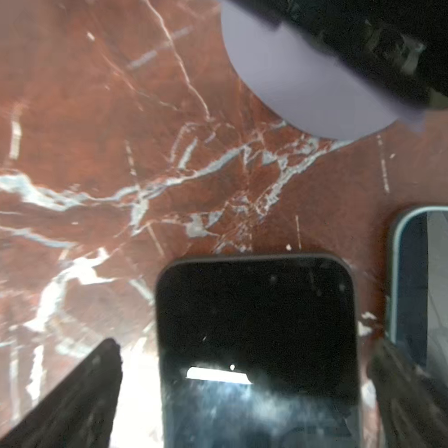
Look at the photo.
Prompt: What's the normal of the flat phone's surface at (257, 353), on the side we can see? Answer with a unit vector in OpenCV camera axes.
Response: [-0.13, 0.18, -0.97]

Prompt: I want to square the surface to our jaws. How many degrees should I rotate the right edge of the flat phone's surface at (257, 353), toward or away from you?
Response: turn it 3° away from me

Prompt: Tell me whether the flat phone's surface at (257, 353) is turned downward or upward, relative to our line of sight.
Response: downward

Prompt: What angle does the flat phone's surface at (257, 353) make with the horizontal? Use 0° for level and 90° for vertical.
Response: 2°

